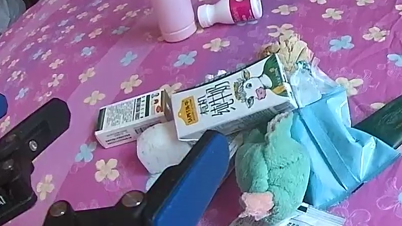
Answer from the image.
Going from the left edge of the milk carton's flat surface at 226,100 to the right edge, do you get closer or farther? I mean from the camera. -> closer
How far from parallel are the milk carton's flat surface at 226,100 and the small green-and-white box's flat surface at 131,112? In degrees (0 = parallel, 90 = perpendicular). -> 32°
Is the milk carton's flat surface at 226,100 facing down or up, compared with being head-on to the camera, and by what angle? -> up by 14°
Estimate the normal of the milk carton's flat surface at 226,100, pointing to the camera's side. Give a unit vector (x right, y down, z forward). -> (-0.49, -0.18, -0.86)
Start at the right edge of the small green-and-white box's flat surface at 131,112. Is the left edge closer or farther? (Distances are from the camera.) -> farther
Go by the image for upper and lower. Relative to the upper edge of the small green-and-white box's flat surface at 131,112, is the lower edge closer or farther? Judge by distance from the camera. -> closer
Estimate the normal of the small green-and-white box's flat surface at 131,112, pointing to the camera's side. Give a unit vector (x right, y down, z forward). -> (-0.32, -0.68, -0.66)
